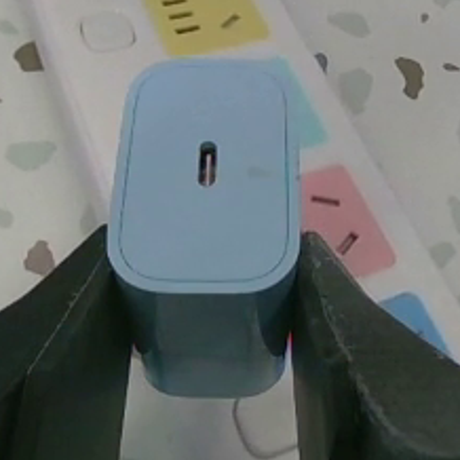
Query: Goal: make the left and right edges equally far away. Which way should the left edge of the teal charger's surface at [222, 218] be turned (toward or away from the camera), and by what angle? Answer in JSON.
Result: {"turn": "toward", "degrees": 1}
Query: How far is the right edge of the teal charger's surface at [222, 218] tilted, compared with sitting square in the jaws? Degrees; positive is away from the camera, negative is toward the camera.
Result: 0
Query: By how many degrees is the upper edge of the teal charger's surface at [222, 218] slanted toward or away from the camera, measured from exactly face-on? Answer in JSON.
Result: {"direction": "away", "degrees": 29}
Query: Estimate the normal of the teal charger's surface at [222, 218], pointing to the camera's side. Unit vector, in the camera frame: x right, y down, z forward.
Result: [-0.01, -0.48, -0.88]
